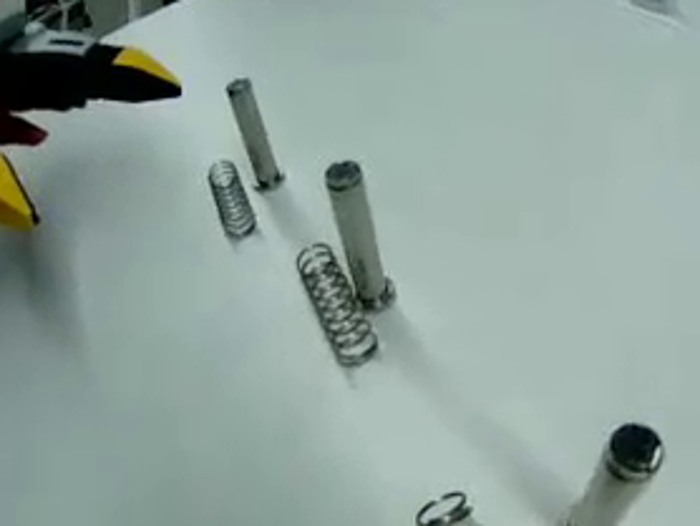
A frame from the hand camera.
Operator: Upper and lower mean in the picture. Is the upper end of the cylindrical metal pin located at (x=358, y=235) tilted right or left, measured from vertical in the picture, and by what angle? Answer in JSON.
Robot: {"direction": "left", "degrees": 14}
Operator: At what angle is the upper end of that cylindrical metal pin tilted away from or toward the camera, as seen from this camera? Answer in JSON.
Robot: {"direction": "toward", "degrees": 42}
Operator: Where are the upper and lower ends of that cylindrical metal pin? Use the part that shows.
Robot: (x=340, y=161) and (x=378, y=309)
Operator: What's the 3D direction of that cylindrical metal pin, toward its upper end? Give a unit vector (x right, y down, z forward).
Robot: (-0.21, -0.69, -0.69)
